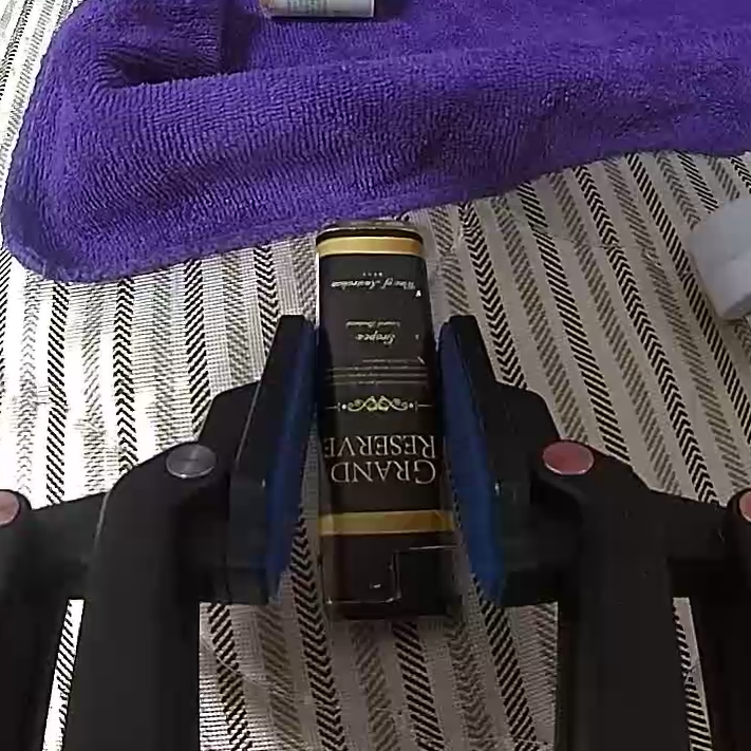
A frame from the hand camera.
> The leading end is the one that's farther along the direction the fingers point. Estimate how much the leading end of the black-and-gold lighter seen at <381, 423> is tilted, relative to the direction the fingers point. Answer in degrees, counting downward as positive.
-40
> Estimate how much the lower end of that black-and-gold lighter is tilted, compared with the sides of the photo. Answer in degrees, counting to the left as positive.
-2
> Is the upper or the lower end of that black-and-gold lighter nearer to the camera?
The lower end.
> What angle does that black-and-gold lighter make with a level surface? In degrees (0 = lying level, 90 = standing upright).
4°.
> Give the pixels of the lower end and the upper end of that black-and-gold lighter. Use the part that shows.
<386, 622> and <375, 221>
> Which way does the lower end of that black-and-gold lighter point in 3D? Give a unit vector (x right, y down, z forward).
x=0.02, y=0.96, z=-0.28
